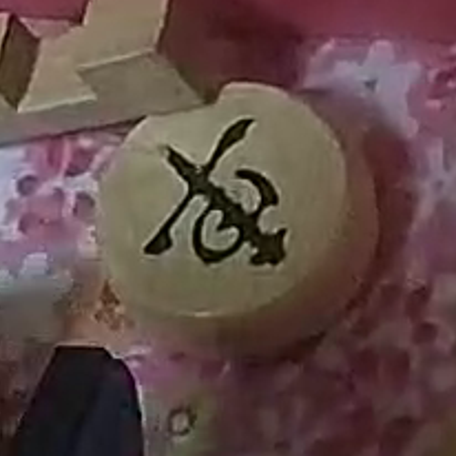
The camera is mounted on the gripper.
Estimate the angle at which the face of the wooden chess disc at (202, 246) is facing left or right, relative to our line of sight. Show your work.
Normal (right, down, forward): (-0.29, -0.39, -0.87)
Result: left by 20°
